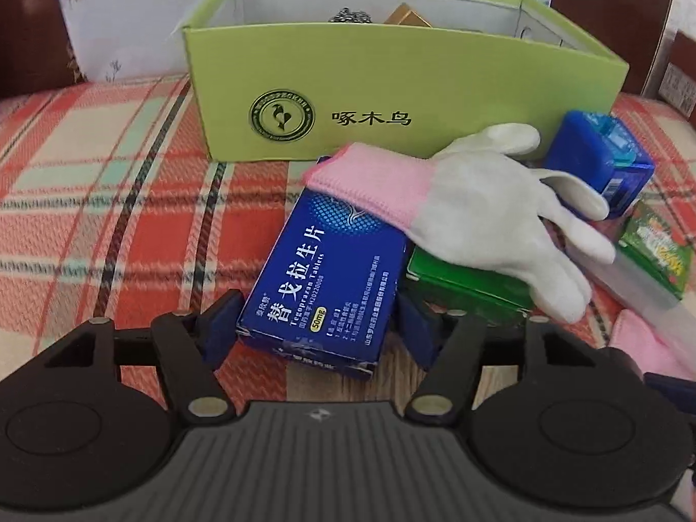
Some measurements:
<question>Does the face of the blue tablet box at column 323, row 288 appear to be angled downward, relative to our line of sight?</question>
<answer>no</answer>
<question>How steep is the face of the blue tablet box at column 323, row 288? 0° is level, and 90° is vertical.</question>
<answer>1 degree</answer>
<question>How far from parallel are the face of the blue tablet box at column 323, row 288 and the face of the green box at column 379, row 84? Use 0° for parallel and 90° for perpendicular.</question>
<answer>90 degrees</answer>
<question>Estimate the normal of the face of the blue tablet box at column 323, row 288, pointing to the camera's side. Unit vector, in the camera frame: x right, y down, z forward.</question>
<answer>(0.07, -0.57, -0.82)</answer>
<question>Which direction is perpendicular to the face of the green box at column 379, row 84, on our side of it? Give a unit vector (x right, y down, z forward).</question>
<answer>(0.10, 0.82, -0.56)</answer>
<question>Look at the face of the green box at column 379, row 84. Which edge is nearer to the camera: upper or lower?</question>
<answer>upper</answer>
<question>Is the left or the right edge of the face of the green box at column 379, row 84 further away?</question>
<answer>right</answer>
